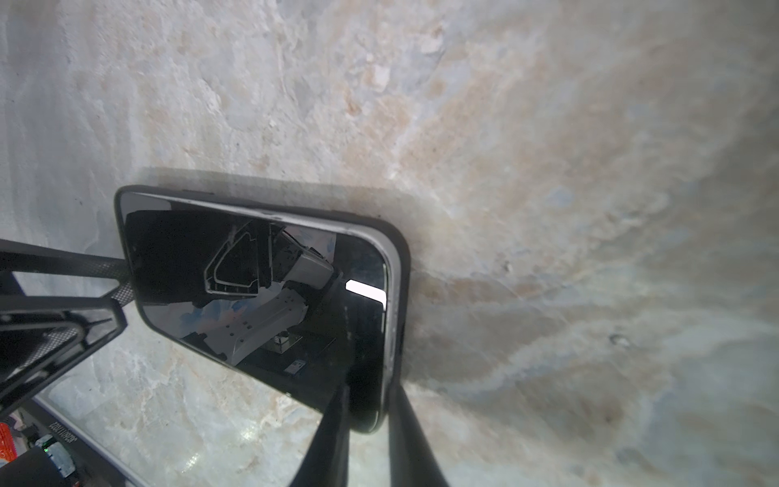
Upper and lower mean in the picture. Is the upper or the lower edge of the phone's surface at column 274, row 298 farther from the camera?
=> The lower edge.
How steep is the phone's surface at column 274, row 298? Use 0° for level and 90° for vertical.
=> 0 degrees.
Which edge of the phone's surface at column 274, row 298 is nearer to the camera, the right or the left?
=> The right edge.
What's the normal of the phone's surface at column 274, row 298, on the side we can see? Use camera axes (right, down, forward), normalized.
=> (-0.33, 0.25, -0.91)
